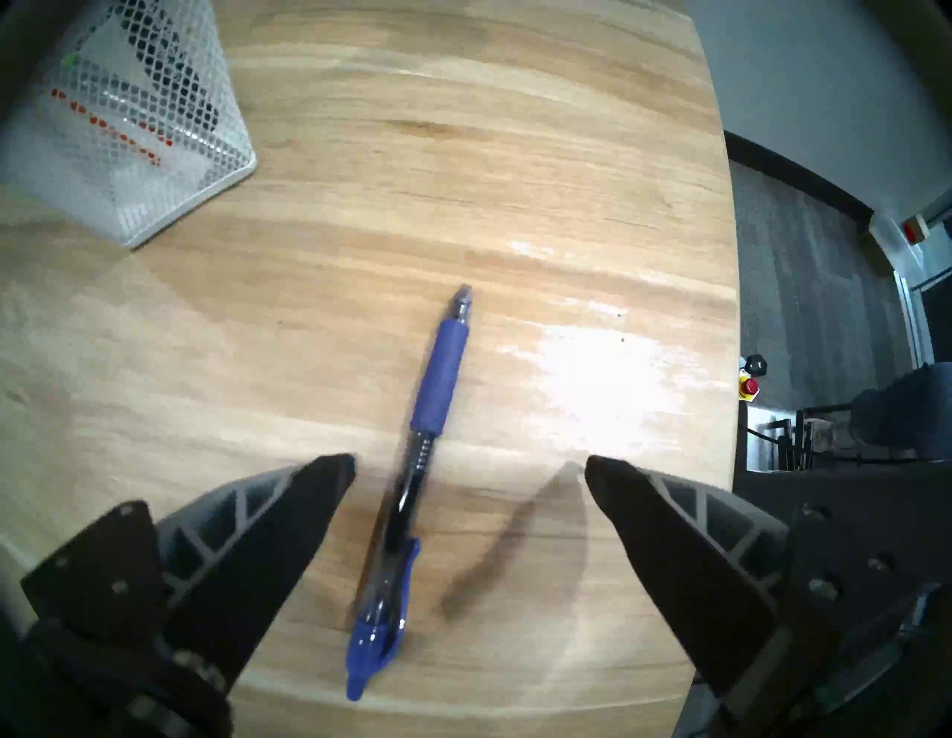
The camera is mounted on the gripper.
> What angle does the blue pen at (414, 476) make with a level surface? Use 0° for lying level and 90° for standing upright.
4°.
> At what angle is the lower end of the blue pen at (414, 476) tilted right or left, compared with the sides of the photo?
Left by 14°.
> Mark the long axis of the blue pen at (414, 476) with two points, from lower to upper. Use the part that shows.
(360, 702) and (464, 285)
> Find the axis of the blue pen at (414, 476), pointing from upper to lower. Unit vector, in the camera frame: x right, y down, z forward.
(-0.23, 0.95, -0.19)
